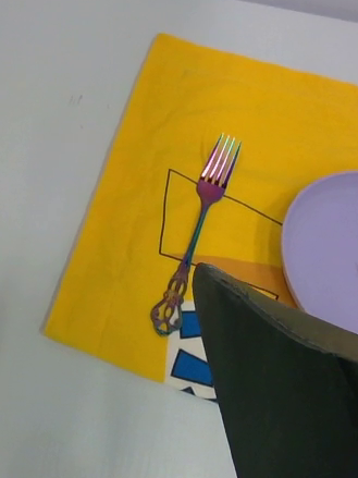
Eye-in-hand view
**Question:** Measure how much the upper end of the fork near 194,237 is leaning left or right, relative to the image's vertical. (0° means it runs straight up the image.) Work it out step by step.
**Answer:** Ends: upper 229,136; lower 159,334
Result: 19 deg right

